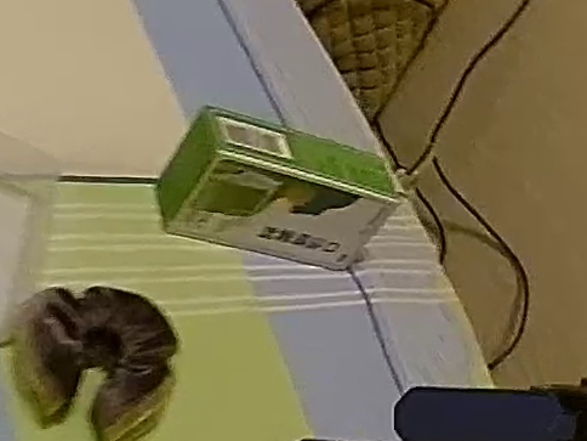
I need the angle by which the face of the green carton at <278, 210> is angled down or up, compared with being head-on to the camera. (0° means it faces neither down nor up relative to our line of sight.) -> 49 deg down.
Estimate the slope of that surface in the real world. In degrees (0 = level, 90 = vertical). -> 84 deg.
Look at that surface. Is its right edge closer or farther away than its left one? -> Farther away.
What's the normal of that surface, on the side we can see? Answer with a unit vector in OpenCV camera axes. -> (0.29, 0.73, -0.62)
